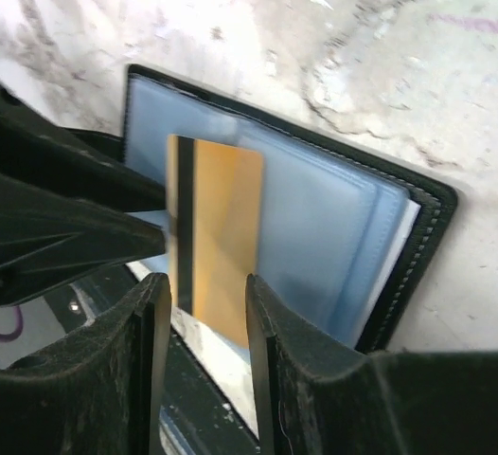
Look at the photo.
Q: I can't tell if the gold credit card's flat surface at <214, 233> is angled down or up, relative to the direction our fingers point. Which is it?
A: Up.
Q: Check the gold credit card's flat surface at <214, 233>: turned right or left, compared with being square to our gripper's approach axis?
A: Left.
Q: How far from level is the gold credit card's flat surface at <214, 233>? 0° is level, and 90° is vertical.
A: 10 degrees.
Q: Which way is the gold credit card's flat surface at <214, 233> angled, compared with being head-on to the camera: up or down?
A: Down.
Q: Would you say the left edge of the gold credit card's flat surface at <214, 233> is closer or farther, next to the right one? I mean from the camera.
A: Farther.
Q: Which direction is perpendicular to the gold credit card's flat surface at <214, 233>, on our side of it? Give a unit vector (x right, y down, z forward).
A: x=-0.50, y=0.29, z=-0.82
